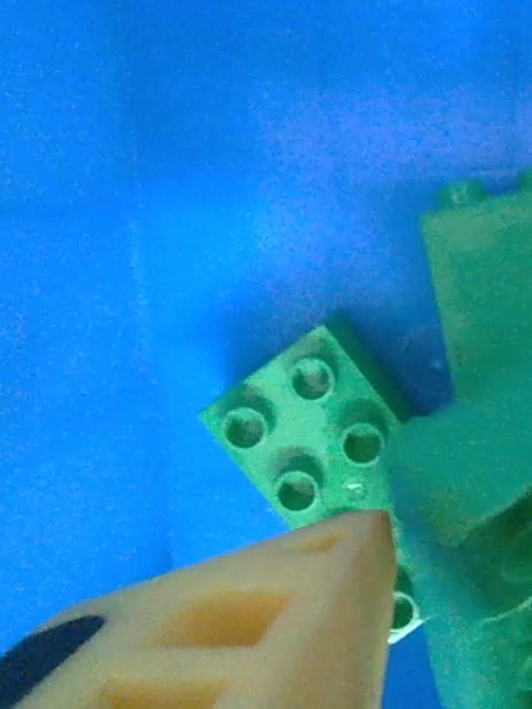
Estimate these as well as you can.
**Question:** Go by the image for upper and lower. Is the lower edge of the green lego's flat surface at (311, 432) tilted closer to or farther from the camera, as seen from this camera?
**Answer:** Farther

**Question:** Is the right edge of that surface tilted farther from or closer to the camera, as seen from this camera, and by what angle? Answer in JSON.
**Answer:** {"direction": "closer", "degrees": 14}

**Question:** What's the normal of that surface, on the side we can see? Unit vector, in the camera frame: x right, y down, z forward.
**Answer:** x=-0.29, y=0.13, z=-0.95

